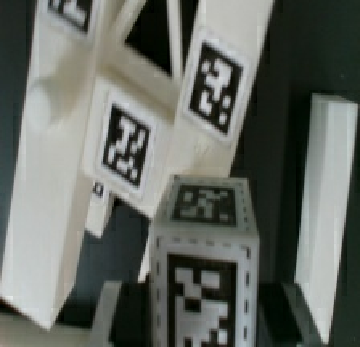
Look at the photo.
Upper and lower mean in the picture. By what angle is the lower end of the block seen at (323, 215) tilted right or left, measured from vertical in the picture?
Left by 5°.
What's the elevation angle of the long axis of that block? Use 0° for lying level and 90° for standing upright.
1°.
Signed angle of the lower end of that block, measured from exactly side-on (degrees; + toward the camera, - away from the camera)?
-18
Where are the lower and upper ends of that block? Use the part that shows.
(312, 335) and (334, 96)
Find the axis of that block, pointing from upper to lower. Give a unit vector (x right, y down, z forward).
x=-0.02, y=0.97, z=0.26
